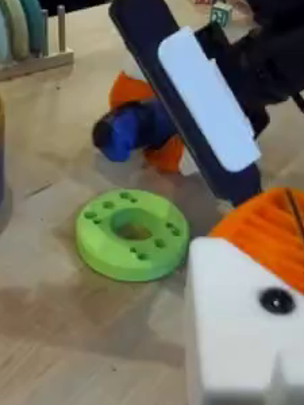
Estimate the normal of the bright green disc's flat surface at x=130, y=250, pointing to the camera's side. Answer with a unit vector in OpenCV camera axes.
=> (0.11, -0.75, -0.65)
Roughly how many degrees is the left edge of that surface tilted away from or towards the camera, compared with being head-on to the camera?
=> towards by 6°
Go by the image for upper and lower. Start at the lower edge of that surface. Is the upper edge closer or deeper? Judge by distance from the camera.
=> deeper
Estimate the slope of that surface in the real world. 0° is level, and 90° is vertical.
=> 1°
